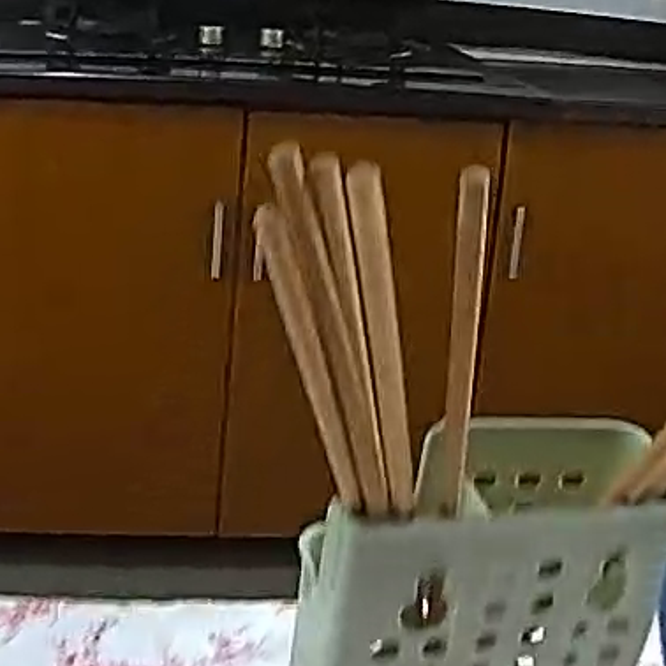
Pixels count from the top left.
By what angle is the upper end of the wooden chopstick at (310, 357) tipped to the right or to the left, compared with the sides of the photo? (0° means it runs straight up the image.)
left by 16 degrees
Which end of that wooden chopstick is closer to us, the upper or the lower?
upper
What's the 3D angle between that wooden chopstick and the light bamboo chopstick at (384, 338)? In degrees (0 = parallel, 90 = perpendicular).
4 degrees
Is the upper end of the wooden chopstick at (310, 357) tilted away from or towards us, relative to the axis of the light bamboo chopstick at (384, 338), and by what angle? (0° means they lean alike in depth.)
away by 1 degree
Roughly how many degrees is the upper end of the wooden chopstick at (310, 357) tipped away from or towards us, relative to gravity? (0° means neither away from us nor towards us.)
towards by 25 degrees
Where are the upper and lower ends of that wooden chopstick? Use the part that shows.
(266, 203) and (354, 512)
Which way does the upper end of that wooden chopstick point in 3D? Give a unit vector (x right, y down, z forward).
(-0.19, -0.71, -0.67)
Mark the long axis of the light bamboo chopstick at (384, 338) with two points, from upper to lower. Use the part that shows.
(362, 162) and (402, 514)
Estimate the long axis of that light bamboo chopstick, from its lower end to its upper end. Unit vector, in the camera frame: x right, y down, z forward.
(-0.11, -0.72, -0.68)
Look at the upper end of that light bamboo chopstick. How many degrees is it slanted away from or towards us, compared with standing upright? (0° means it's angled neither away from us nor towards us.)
towards by 26 degrees
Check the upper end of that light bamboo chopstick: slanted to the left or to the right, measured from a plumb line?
left
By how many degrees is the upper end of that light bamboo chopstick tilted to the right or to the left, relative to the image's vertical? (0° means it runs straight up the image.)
left by 6 degrees
